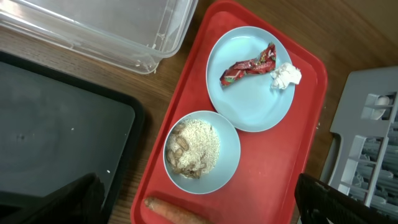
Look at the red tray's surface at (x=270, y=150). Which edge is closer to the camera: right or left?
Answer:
left
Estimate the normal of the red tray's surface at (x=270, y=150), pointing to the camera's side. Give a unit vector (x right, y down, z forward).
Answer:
[0.36, -0.01, -0.93]
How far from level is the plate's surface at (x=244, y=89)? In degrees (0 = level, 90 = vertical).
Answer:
1 deg
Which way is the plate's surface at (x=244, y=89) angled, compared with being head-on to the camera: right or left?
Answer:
right
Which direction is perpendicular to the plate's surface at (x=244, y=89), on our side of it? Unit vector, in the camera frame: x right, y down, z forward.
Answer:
[0.36, 0.00, -0.93]
